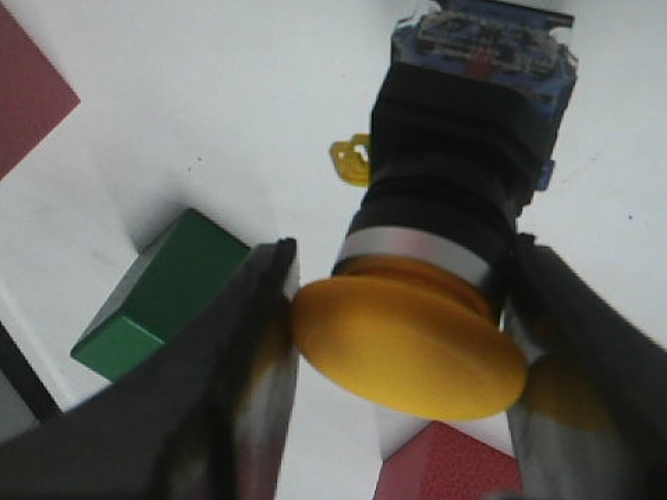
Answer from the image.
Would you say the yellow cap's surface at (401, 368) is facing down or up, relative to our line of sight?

down

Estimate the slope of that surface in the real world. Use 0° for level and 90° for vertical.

2°

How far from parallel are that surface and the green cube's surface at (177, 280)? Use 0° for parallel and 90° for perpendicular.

88°

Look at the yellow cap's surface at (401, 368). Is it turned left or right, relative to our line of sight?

left

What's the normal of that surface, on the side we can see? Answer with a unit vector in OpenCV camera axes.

[-0.35, 0.72, -0.60]

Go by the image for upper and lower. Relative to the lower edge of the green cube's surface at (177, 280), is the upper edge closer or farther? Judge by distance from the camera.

farther

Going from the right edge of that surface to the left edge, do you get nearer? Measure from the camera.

yes

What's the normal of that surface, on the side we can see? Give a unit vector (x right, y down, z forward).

[0.54, -0.41, -0.73]

